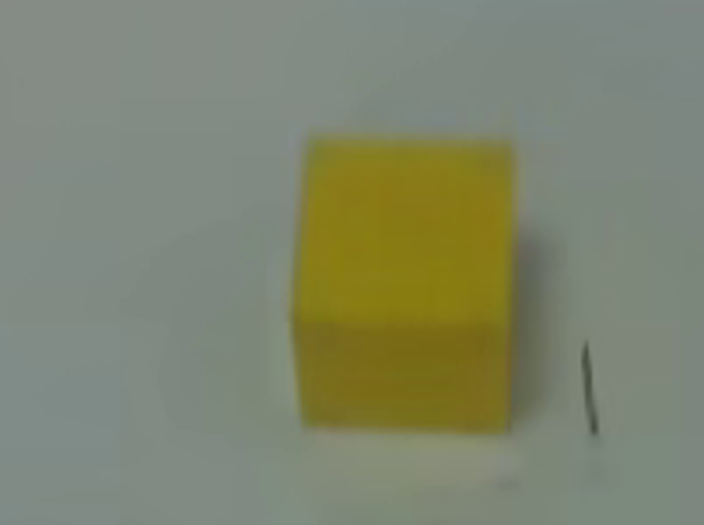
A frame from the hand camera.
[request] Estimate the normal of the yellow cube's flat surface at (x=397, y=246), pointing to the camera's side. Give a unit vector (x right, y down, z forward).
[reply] x=-0.01, y=-0.54, z=-0.84
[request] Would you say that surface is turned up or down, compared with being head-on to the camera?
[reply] up
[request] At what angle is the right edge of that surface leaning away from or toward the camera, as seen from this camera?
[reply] 0 degrees
